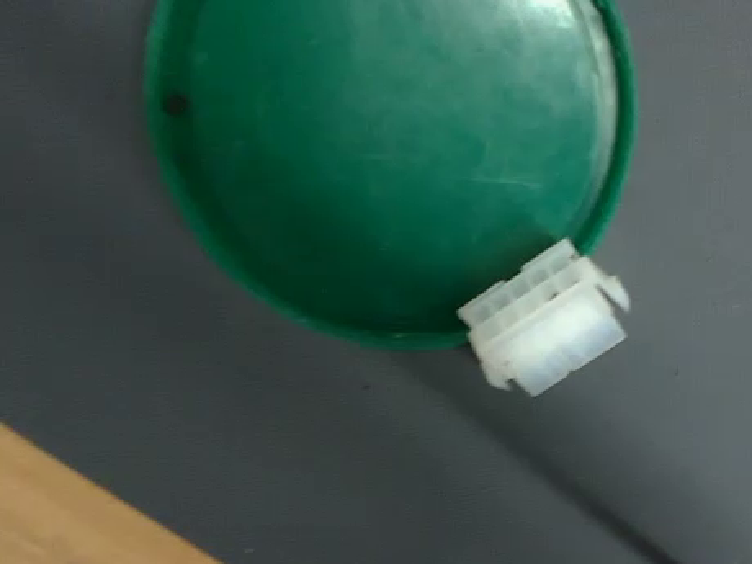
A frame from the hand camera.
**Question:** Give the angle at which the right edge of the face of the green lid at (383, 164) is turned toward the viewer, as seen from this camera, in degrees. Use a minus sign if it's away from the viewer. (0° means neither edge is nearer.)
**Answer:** 6

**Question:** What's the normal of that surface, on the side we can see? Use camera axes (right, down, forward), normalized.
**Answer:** (-0.11, 0.24, -0.96)

